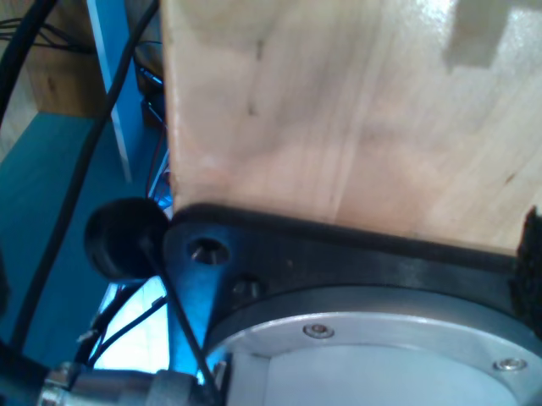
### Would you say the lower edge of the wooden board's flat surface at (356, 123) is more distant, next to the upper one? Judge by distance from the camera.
Yes

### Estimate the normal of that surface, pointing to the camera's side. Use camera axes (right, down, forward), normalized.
(-0.13, 0.70, -0.71)

